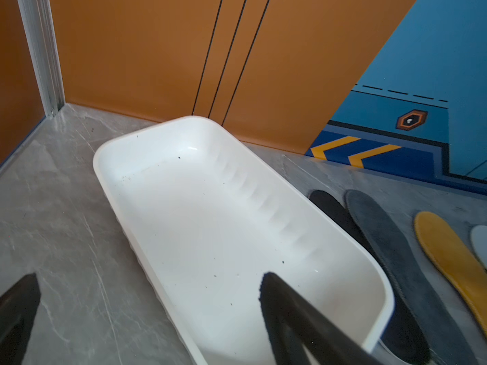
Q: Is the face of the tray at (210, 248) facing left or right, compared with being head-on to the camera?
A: Right
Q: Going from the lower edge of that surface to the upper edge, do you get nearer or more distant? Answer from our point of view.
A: More distant
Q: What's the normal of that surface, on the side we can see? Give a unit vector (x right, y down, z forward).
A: [0.36, -0.66, -0.66]
